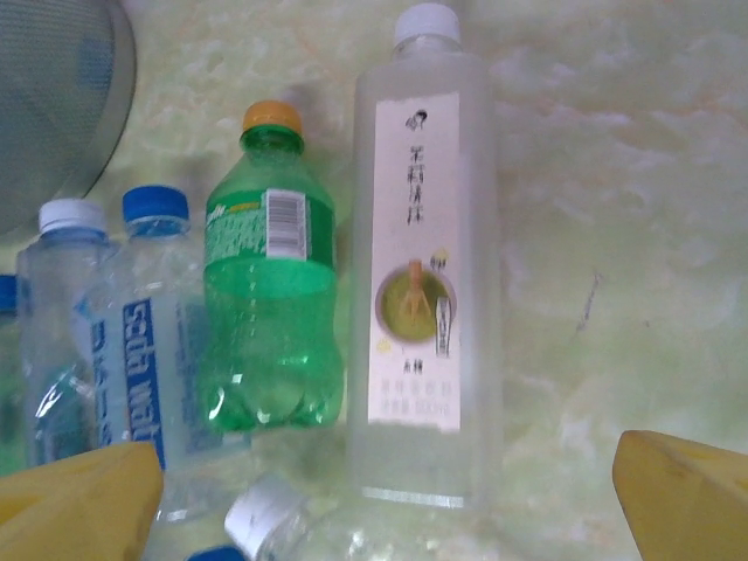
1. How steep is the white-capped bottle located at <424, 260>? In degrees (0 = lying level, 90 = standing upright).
0 degrees
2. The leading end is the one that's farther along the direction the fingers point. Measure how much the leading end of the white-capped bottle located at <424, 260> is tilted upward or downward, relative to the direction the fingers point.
56 degrees upward
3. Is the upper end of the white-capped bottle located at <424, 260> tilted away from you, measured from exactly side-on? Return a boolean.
True
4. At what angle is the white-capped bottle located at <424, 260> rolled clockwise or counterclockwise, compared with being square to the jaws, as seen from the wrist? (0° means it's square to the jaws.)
3 degrees clockwise
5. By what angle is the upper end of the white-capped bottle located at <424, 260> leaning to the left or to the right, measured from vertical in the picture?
0 degrees
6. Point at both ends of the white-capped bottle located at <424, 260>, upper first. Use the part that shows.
<426, 3> and <422, 505>
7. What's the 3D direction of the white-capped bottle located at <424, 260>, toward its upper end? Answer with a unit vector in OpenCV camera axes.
x=0.02, y=-0.99, z=0.16
